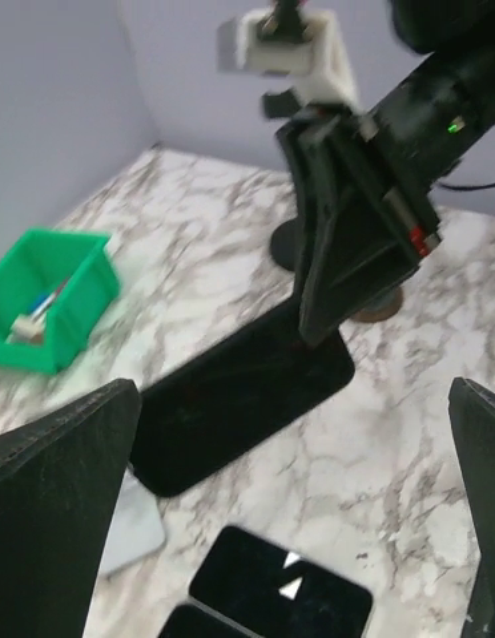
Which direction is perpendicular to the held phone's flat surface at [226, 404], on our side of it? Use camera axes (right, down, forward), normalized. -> (0.26, 0.27, -0.93)
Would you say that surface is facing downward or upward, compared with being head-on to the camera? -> down
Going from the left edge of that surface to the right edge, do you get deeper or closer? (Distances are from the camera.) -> deeper
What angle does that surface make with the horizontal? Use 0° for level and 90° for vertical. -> 64°
